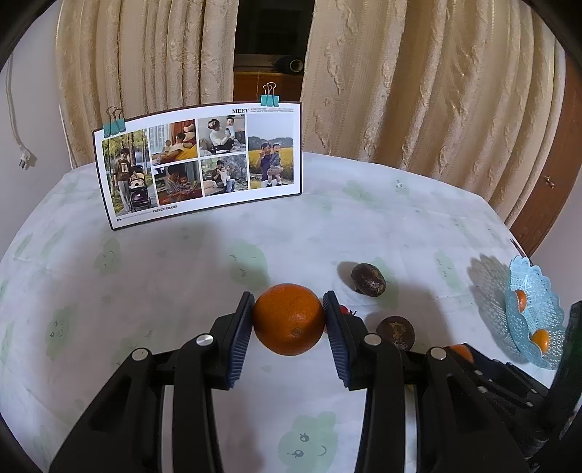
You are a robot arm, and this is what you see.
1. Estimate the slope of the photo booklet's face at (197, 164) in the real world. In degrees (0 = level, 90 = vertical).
72 degrees
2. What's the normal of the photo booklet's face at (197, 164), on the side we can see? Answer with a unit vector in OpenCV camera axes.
(0.40, 0.42, -0.81)
